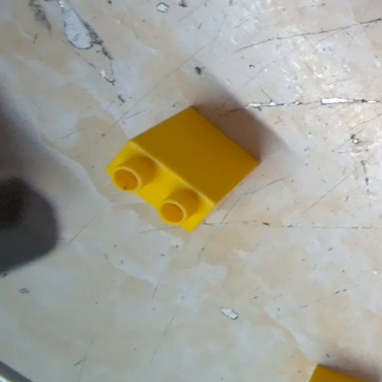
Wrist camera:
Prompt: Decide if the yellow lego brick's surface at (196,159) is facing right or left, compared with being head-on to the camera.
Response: Right.

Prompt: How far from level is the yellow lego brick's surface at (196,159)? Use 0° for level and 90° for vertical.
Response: 89°.

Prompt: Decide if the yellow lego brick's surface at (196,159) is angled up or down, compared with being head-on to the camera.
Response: Up.

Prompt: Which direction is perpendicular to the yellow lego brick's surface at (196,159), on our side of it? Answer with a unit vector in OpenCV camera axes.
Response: x=0.42, y=-0.56, z=-0.71

